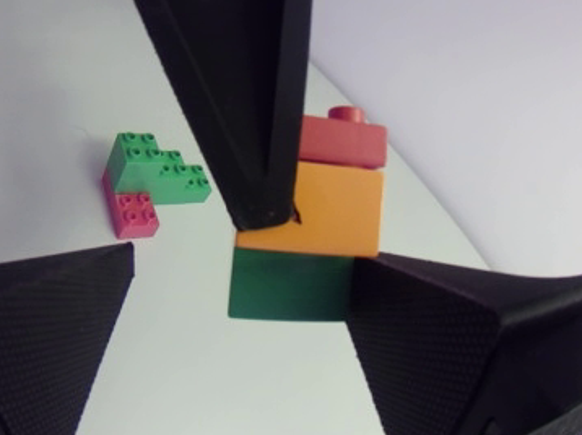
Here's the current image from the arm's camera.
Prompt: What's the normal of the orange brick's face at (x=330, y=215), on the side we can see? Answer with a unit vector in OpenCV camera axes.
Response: x=0.21, y=0.09, z=-0.97

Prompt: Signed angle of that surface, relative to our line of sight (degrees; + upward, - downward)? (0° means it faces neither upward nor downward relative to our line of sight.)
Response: -5

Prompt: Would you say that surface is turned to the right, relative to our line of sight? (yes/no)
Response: Yes.

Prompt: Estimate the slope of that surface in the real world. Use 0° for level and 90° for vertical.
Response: 48 degrees.

